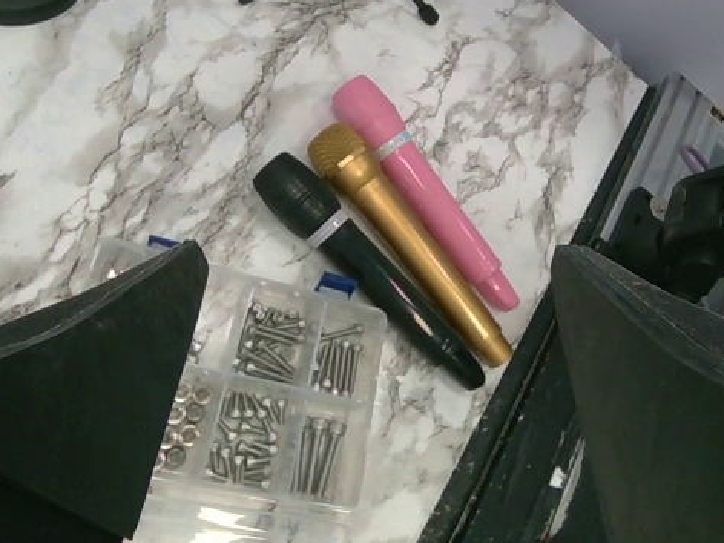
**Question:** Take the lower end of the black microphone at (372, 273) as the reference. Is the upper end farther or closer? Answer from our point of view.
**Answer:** closer

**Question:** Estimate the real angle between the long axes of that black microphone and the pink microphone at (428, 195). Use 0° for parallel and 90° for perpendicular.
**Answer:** 10 degrees

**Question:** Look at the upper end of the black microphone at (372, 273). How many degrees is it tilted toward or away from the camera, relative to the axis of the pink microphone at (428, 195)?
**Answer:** toward by 5 degrees

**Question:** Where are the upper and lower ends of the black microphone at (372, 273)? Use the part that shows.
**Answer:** (266, 164) and (481, 384)

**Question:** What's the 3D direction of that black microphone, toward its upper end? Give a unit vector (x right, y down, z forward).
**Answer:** x=-0.69, y=-0.70, z=-0.16

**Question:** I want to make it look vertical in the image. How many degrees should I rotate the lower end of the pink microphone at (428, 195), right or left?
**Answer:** turn it left by 35 degrees

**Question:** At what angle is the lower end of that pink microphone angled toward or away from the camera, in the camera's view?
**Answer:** away by 3 degrees

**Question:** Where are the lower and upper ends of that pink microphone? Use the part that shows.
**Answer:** (509, 311) and (348, 81)

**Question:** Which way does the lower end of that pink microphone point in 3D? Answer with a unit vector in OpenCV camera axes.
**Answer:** x=0.58, y=0.81, z=0.08

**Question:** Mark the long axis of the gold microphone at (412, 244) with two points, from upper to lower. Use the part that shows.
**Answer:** (321, 132) and (507, 360)

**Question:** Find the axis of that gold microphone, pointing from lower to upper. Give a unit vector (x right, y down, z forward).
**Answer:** x=-0.63, y=-0.77, z=-0.11

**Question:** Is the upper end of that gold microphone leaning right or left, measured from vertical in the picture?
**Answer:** left

